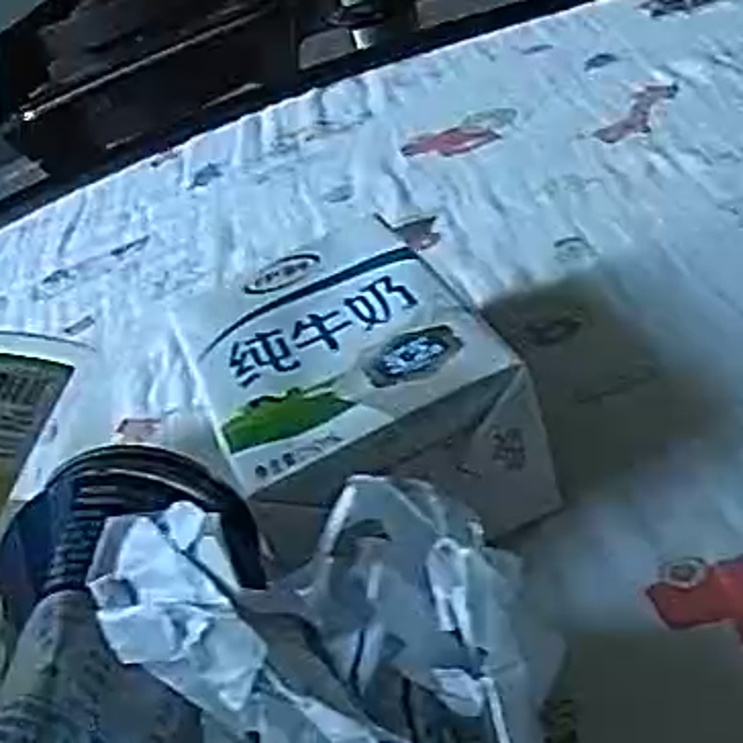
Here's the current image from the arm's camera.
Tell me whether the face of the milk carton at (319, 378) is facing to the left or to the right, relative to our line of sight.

Left

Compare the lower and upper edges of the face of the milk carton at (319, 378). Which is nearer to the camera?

Lower

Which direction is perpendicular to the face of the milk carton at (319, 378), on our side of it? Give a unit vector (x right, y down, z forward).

x=-0.29, y=-0.82, z=-0.49

